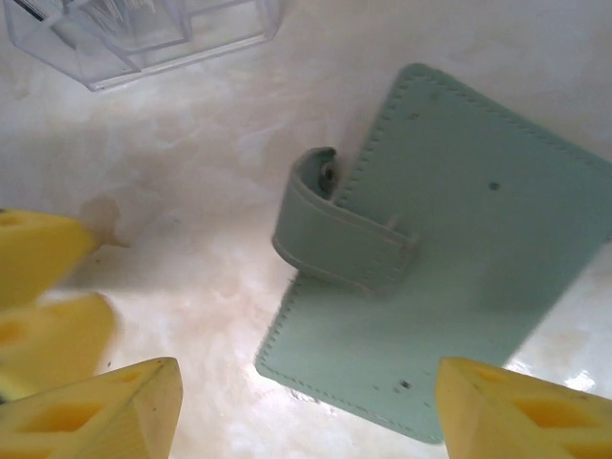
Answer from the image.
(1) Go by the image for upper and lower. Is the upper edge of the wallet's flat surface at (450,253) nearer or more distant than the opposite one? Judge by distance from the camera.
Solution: nearer
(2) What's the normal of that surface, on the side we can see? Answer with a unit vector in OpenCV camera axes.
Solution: (-0.08, 0.29, -0.95)
